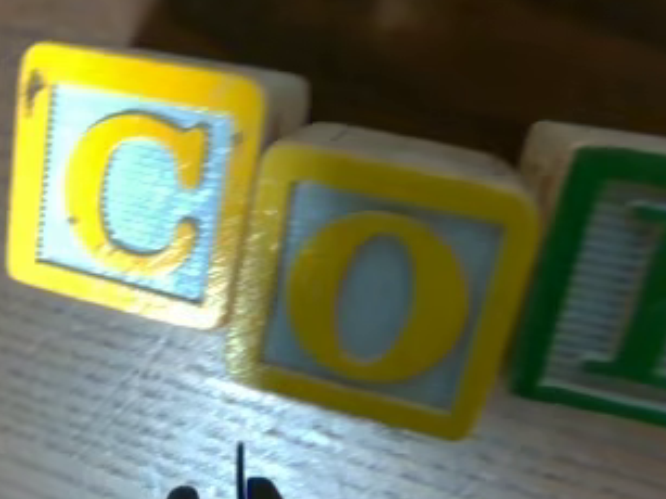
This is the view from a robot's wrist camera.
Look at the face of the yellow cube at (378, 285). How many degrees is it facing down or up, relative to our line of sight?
down by 16 degrees
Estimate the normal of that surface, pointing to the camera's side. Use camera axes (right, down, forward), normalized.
(-0.11, 0.23, -0.97)
